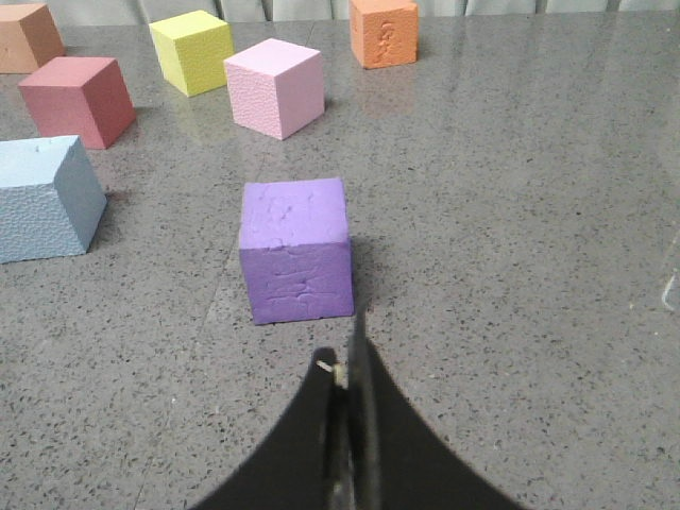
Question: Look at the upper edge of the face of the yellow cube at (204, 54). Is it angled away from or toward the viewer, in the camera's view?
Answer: Toward.

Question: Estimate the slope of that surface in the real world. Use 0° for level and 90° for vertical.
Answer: 90 degrees.

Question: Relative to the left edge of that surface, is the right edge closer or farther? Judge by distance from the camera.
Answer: Farther.

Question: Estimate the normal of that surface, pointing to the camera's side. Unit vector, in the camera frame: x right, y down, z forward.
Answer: (0.58, 0.52, -0.63)

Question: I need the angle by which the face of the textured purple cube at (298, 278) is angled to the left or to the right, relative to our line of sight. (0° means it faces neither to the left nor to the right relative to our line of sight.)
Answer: 2 degrees right.

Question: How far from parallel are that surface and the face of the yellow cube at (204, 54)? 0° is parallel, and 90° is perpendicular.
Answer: 31 degrees.

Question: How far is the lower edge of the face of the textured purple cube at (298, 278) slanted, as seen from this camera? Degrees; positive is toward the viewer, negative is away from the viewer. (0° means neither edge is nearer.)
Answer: -43

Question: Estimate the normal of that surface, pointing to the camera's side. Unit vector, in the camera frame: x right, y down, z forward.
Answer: (0.08, 0.65, -0.76)

